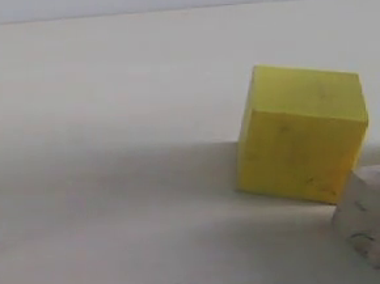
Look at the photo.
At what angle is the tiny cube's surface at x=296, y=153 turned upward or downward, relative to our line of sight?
downward by 34°

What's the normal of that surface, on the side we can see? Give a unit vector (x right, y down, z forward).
(-0.10, 0.54, -0.83)

